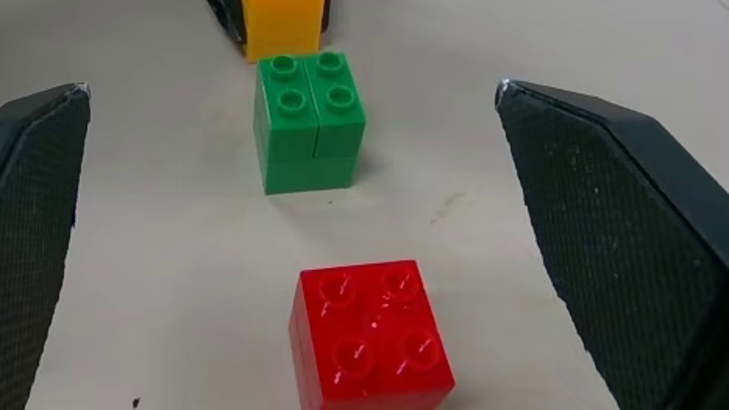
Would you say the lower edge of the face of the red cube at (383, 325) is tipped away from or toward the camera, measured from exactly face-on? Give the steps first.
Normal (right, down, forward): [0.10, -0.56, -0.82]
Result: toward the camera
